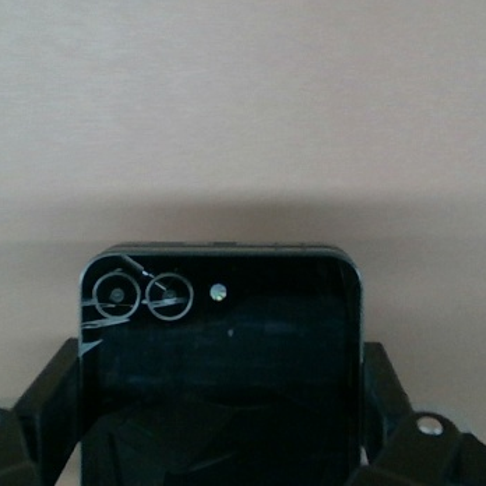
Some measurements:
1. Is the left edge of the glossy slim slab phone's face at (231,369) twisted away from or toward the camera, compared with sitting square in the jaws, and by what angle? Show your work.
Normal (right, down, forward): (-0.02, 0.05, -1.00)
Line between the fingertips: (1.00, -0.02, -0.03)
Result: Toward by 1°.
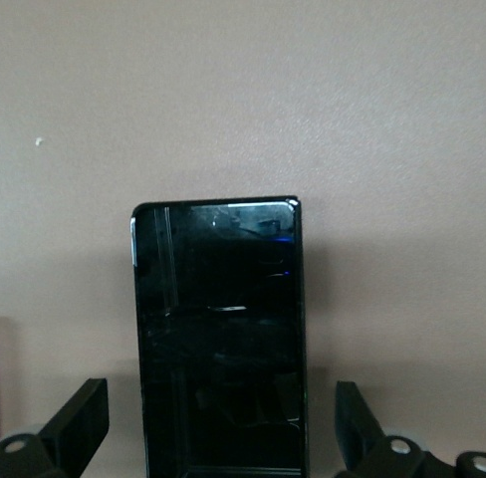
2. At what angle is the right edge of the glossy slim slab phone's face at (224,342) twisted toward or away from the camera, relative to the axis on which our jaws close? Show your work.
Normal (right, down, forward): (-0.10, 0.05, -0.99)
Line between the fingertips: (1.00, -0.02, -0.01)
Result: Toward by 5°.
